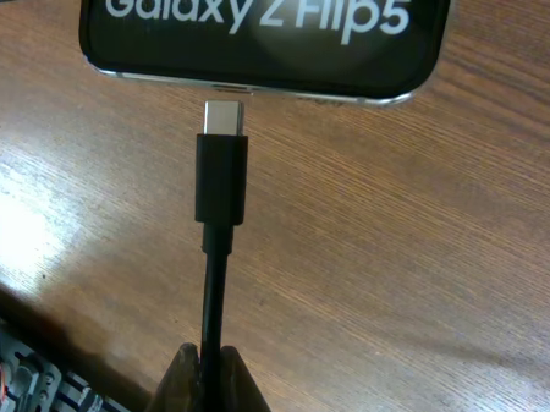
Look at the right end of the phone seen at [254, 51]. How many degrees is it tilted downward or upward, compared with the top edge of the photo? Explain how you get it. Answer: Ends: right [438, 60]; left [80, 44]
Result: 3 deg downward
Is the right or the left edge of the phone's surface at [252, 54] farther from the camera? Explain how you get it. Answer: Normal (right, down, forward): (-0.10, 0.14, -0.99)
Result: the left edge
